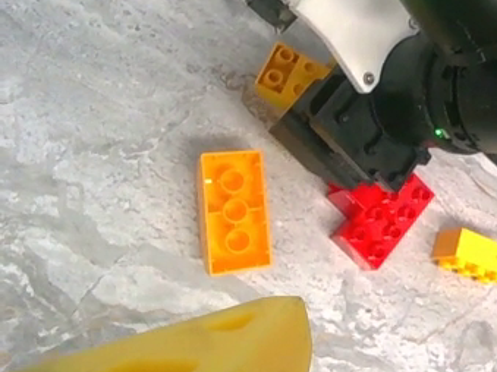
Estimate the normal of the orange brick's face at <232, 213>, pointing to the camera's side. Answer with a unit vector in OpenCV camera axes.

[0.19, -0.14, -0.97]

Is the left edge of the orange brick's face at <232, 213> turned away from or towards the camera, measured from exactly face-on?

Towards the camera

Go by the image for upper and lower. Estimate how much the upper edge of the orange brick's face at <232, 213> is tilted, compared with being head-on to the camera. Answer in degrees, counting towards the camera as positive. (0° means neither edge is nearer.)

-6

